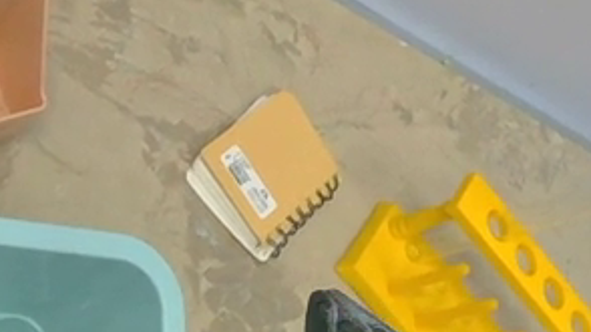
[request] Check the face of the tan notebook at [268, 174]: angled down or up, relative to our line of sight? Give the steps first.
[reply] Normal (right, down, forward): (0.63, -0.32, -0.71)
Result: up
